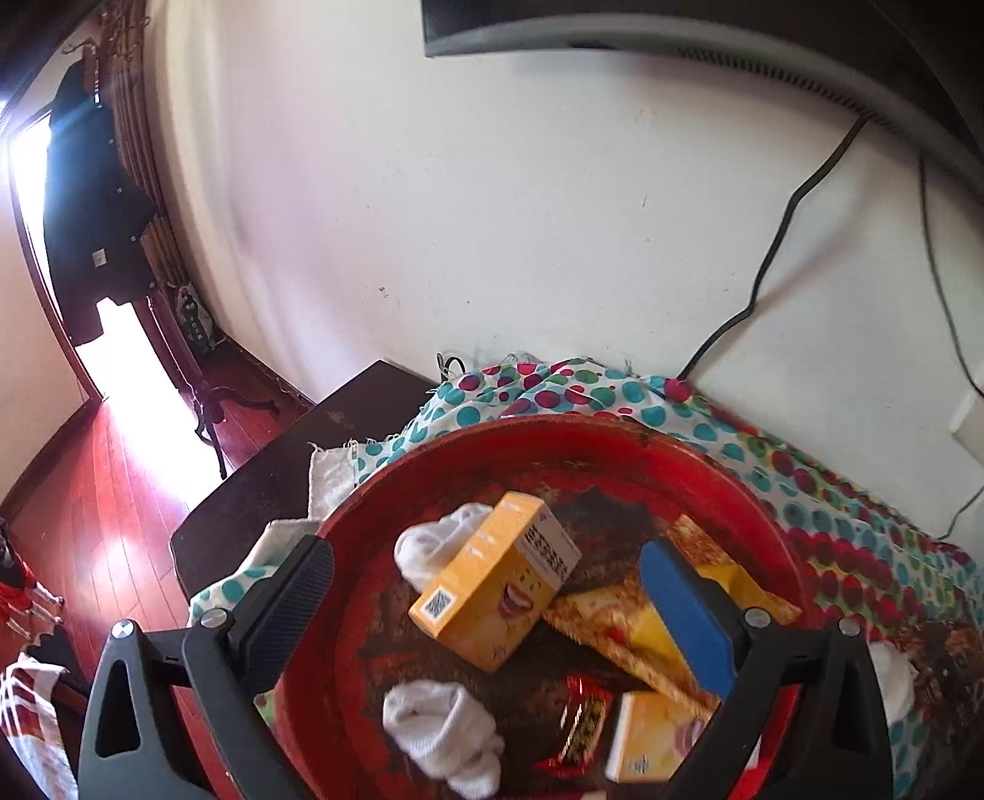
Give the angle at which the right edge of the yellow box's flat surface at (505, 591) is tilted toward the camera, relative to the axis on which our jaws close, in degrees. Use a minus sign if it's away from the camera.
-31
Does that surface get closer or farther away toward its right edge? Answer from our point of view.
Farther away
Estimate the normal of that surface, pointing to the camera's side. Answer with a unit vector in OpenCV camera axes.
x=0.54, y=-0.04, z=-0.84
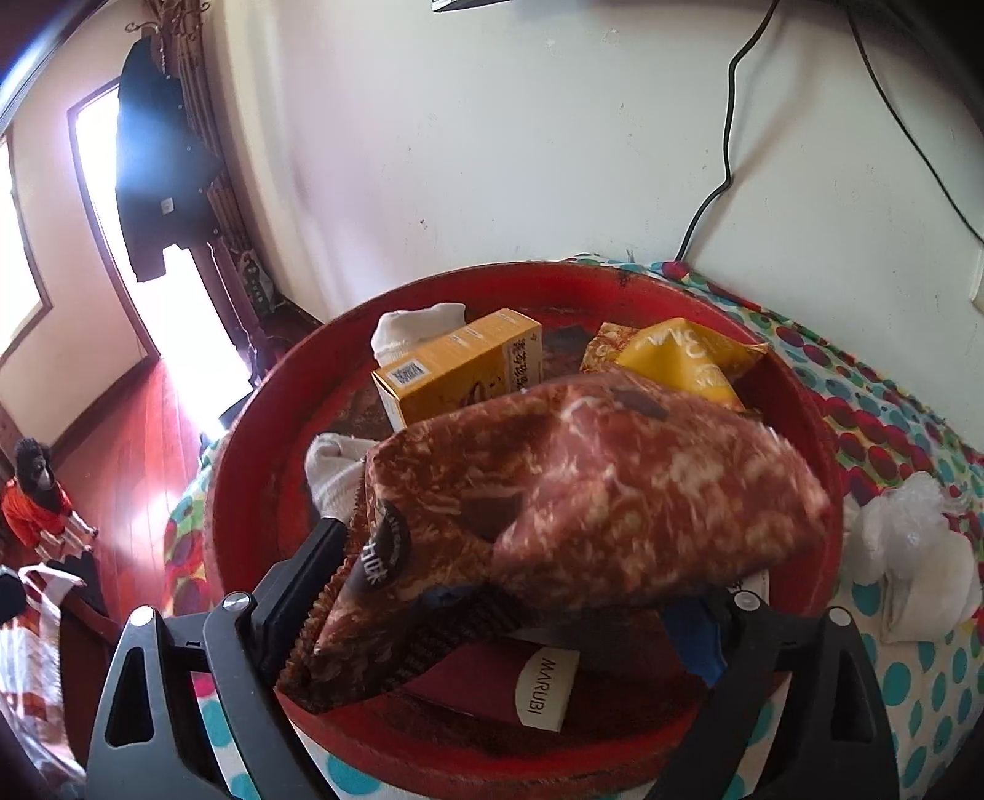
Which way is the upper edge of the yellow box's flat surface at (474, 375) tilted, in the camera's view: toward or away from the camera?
Toward
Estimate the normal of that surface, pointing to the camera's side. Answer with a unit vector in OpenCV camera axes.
x=0.58, y=0.37, z=-0.73
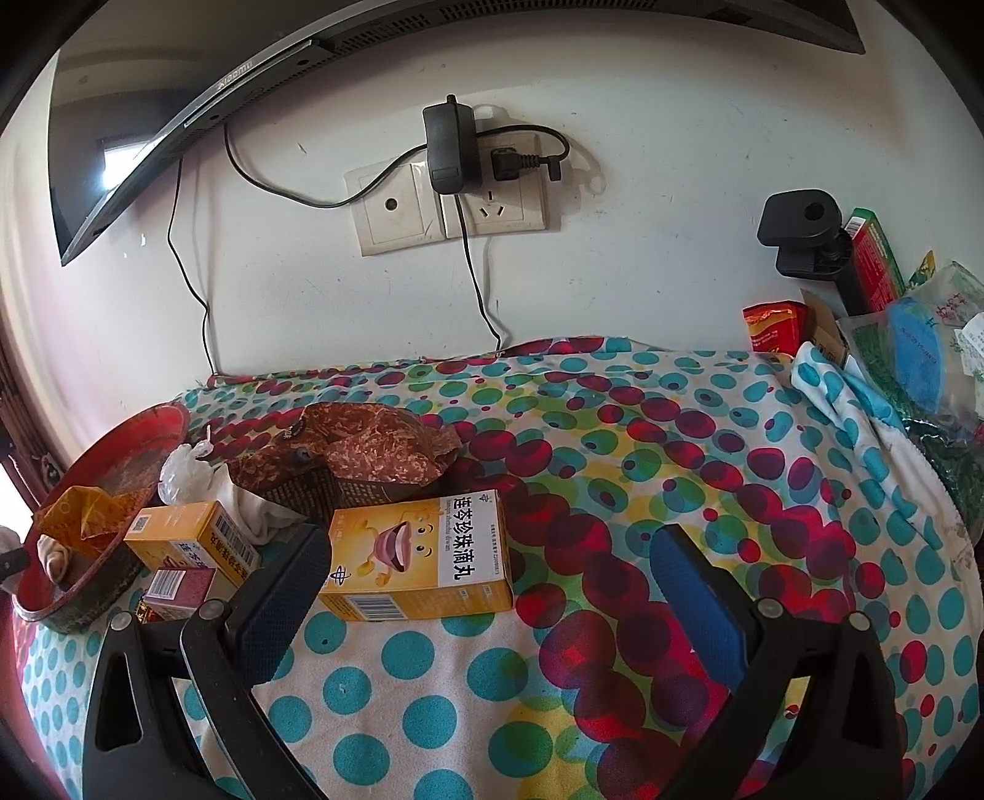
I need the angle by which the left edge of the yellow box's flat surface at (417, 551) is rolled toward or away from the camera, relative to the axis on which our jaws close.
Away by 10°
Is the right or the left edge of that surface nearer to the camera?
Right
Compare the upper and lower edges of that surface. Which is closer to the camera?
Lower
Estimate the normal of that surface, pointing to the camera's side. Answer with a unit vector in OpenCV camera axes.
x=-0.16, y=-0.82, z=-0.54
